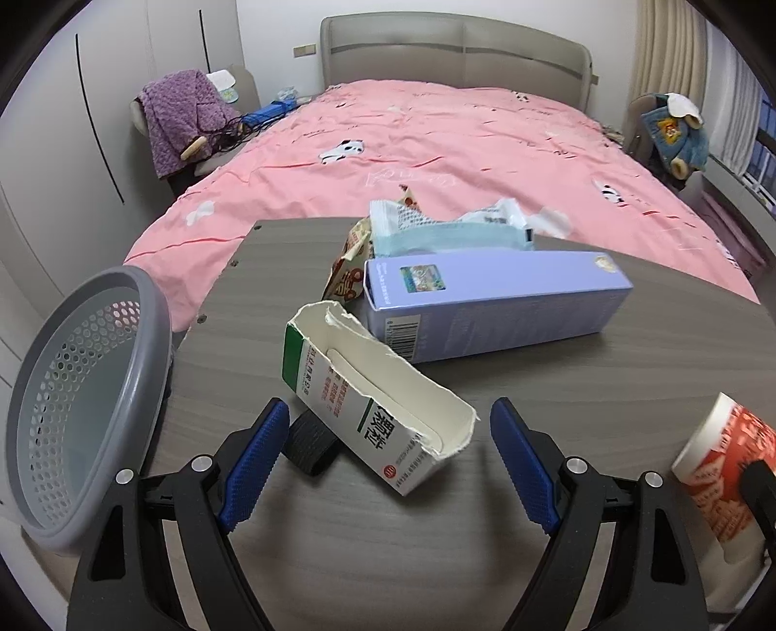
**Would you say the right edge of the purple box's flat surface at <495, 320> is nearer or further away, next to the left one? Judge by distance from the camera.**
further away

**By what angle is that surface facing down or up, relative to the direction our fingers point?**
down by 36 degrees

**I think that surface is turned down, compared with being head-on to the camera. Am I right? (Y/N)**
Y

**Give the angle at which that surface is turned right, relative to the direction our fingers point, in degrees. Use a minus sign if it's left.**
12

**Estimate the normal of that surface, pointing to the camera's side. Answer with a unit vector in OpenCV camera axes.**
x=0.17, y=0.74, z=-0.65

